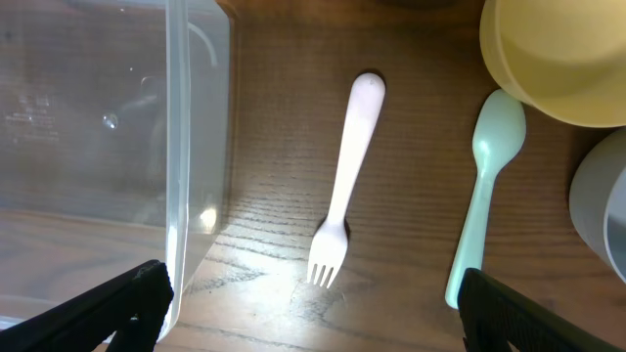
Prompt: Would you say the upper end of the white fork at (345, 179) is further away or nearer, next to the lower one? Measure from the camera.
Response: nearer

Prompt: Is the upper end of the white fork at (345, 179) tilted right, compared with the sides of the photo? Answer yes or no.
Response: yes

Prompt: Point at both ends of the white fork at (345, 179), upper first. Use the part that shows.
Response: (372, 72) and (319, 285)

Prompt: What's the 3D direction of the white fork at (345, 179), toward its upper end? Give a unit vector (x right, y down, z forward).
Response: [0.22, -0.95, -0.21]

